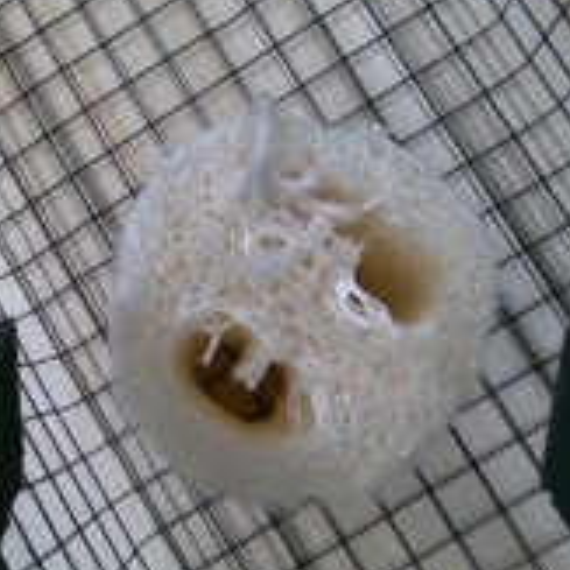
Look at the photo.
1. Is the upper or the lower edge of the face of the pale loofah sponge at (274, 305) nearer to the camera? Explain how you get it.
Normal (right, down, forward): (0.12, 0.13, -0.98)
Result: Upper
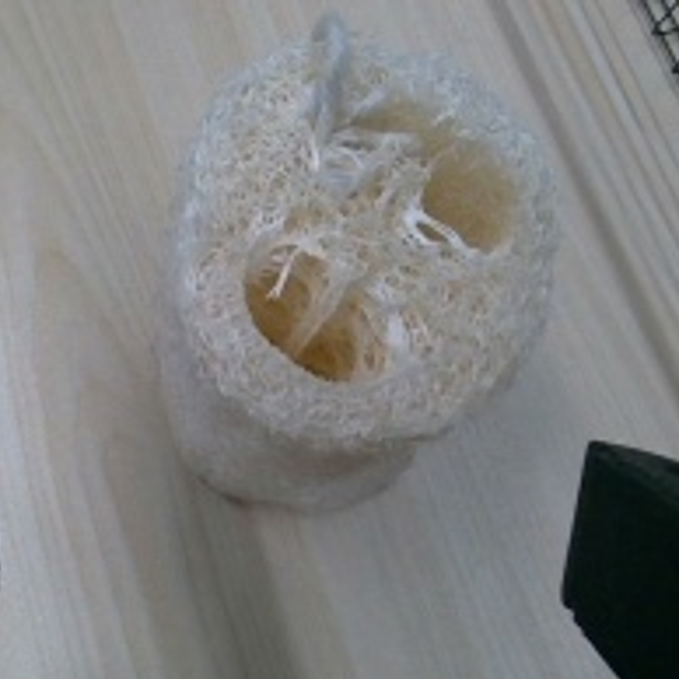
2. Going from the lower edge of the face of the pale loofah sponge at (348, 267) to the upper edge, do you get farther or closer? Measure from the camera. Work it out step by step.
Normal (right, down, forward): (0.28, -0.14, -0.95)
Result: Farther
